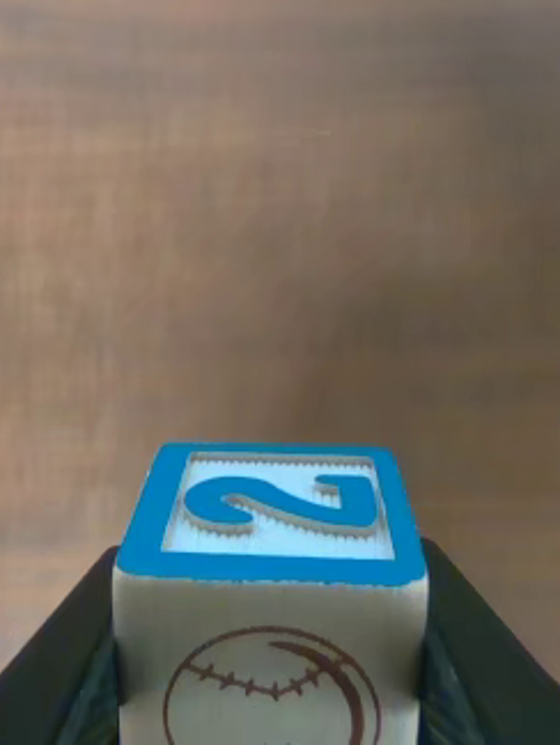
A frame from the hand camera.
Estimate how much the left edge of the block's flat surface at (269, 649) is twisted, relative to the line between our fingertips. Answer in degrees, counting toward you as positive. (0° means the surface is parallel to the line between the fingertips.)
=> 1
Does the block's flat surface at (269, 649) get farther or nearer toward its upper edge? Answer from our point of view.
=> Nearer
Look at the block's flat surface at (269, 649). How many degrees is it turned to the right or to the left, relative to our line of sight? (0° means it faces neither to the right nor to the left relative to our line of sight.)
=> 1 degree right
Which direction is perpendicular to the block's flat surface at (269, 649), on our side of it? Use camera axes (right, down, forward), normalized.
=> x=0.04, y=0.32, z=-0.95
